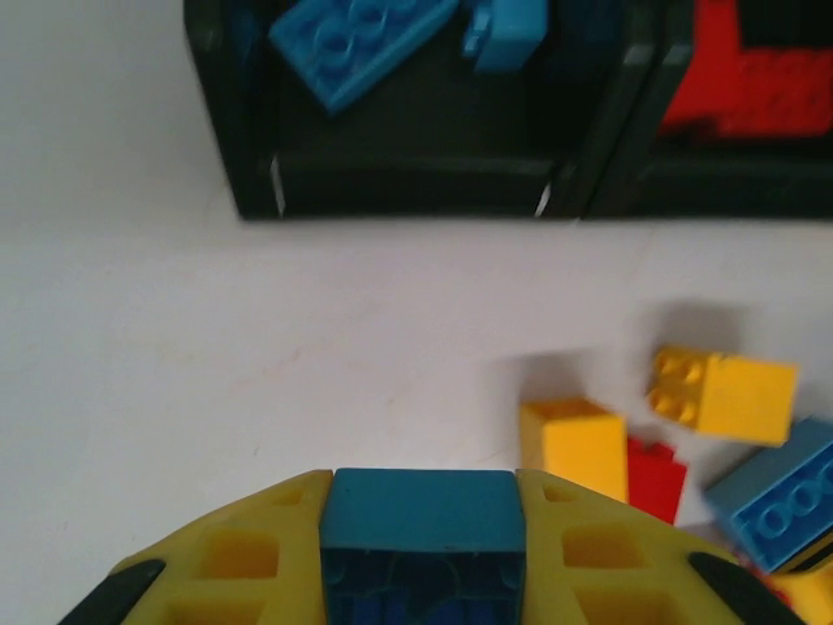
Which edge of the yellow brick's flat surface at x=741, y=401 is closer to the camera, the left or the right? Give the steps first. Normal (right, down, forward): (0.11, 0.07, -0.99)
Result: The left edge.
